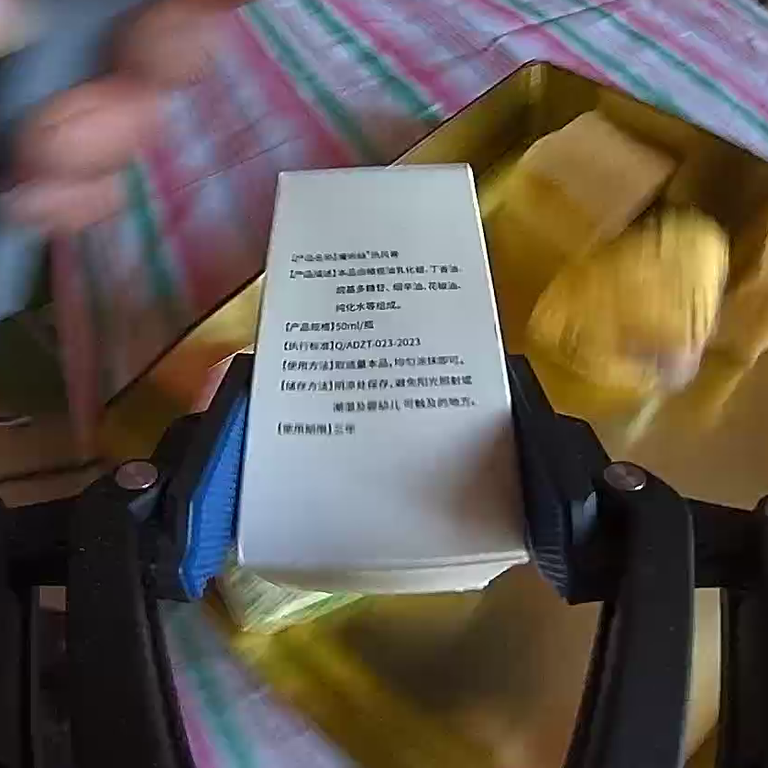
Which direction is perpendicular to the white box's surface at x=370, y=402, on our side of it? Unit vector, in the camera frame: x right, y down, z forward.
(-0.07, -0.43, -0.90)

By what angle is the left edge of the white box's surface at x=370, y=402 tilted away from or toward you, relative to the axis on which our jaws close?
Away by 5 degrees.

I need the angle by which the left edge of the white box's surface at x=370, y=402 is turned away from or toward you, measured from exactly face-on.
Away by 5 degrees.

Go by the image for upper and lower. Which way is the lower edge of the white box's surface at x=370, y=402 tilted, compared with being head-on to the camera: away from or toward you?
Toward.

